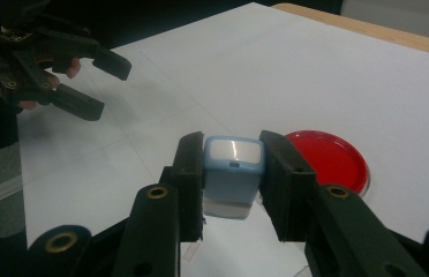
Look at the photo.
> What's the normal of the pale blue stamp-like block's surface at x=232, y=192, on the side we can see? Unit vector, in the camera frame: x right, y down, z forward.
x=-0.02, y=0.67, z=-0.74
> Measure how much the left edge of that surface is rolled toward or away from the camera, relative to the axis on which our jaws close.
away from the camera by 2°
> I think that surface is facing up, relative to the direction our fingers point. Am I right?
nope
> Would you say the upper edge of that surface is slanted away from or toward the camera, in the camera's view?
toward the camera
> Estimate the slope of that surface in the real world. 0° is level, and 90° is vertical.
88°
